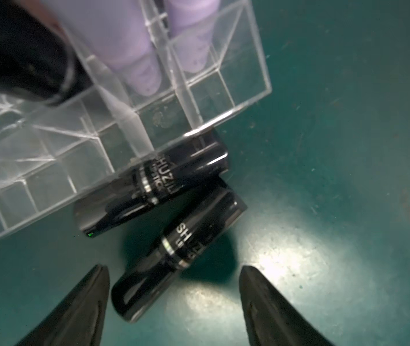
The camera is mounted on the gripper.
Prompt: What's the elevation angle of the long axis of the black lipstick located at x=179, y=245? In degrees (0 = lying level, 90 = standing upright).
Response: 3°

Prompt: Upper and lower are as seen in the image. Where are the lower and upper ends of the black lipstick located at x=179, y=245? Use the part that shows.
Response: x=116, y=311 and x=232, y=190

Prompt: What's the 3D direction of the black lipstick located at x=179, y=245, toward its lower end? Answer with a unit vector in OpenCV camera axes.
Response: [-0.70, 0.71, -0.05]

